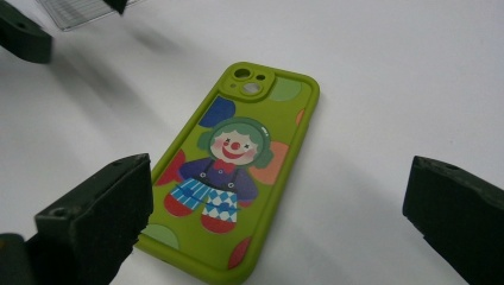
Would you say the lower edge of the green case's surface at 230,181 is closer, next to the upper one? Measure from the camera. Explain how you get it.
Normal (right, down, forward): (-0.06, -0.60, -0.80)
Result: yes
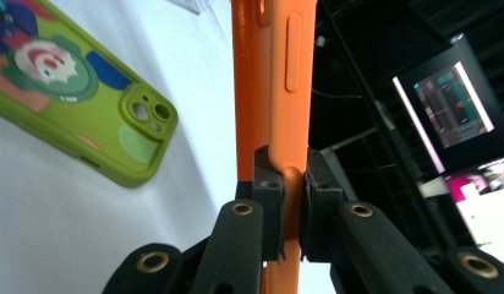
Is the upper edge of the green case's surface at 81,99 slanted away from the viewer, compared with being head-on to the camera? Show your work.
Normal (right, down, forward): (0.77, -0.40, -0.49)
Result: yes
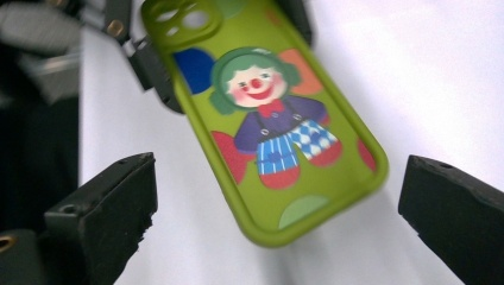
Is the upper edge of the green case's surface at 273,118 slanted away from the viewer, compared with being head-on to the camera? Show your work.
Normal (right, down, forward): (0.03, -0.36, -0.93)
Result: yes
